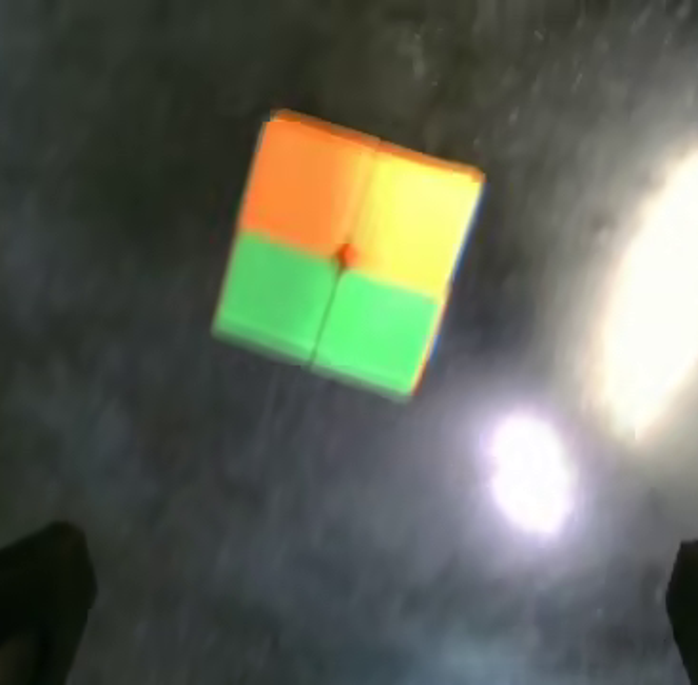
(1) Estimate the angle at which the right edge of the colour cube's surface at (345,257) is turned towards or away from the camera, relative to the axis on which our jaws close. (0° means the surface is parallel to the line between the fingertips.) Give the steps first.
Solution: Normal (right, down, forward): x=-0.17, y=0.18, z=-0.97
Line between the fingertips: x=1.00, y=0.02, z=-0.07
Result: Towards by 5°.
